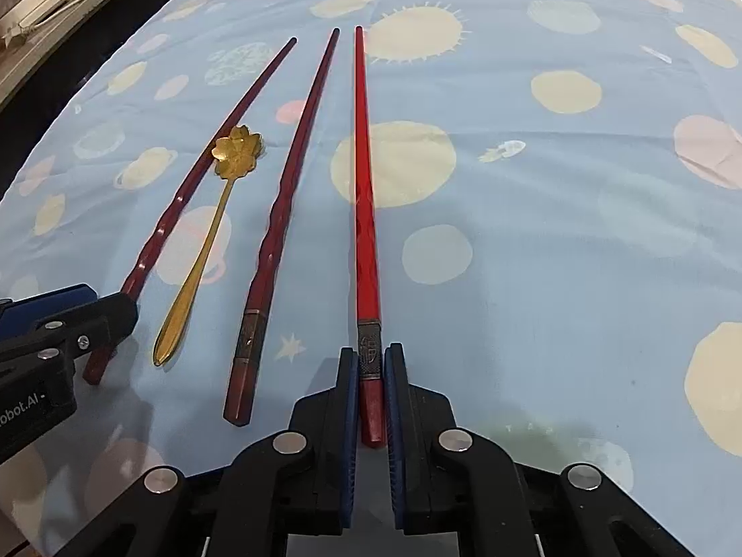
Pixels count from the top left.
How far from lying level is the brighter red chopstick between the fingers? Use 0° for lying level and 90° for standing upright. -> 1 degree
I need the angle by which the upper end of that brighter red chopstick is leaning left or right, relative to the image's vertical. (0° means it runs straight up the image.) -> Left by 2 degrees
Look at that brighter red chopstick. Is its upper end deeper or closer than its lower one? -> Deeper
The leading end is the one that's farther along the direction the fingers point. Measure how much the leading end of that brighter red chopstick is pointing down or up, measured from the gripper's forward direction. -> Up by 42 degrees
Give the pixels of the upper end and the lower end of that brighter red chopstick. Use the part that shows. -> <359, 27> and <373, 447>
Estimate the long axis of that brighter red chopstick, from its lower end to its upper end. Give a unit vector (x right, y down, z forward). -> [-0.04, -0.86, 0.51]
